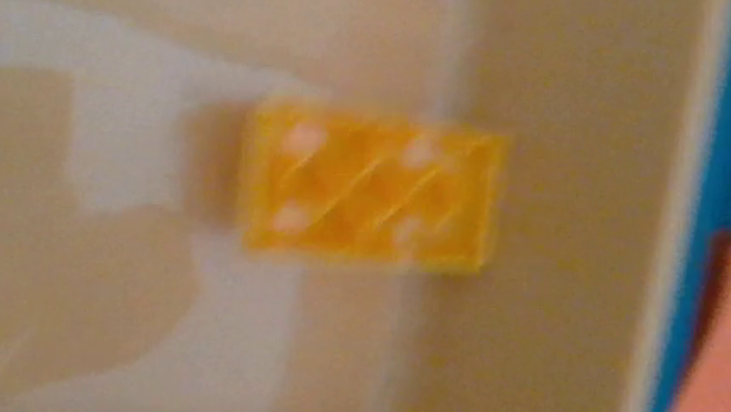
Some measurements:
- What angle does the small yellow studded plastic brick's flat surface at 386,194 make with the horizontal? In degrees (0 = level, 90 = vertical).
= 2 degrees.
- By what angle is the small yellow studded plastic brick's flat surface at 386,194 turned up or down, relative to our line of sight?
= 6 degrees down.
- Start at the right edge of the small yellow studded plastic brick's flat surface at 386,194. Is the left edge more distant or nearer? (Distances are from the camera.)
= Nearer.
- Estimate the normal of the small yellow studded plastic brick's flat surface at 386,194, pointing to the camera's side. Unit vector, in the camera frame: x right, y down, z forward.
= x=0.51, y=0.10, z=-0.85
